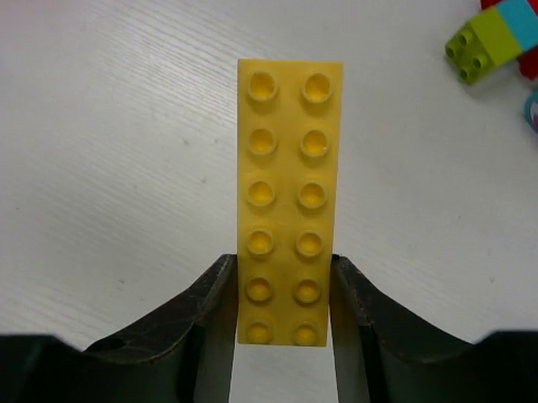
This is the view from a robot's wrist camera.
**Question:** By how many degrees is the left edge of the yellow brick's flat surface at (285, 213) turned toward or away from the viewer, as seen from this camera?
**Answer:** 1 deg away from the viewer.

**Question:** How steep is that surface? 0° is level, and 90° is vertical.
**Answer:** 19 deg.

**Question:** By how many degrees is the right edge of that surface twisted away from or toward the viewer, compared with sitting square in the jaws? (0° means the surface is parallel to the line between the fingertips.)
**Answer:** 0 deg.

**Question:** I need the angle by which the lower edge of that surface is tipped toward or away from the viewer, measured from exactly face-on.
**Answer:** 13 deg away from the viewer.

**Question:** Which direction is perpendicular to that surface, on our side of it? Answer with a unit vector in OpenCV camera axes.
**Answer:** (-0.05, 0.20, -0.98)

